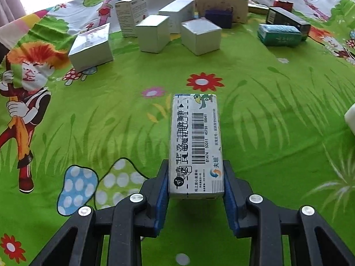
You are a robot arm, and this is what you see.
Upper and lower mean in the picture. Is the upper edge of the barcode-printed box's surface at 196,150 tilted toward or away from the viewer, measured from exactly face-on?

away from the viewer

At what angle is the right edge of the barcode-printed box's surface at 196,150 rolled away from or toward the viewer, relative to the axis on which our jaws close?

0°

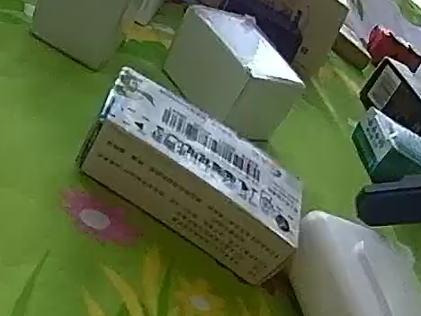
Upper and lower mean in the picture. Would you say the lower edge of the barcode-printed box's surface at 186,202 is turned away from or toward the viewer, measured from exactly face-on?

away from the viewer

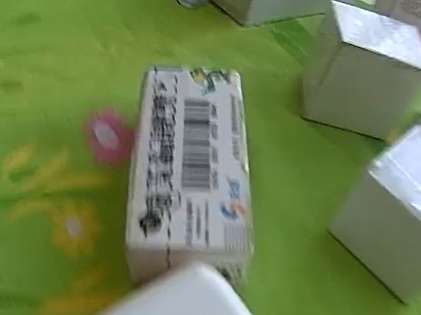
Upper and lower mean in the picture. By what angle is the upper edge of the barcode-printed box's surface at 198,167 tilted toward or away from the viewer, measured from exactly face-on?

40° away from the viewer

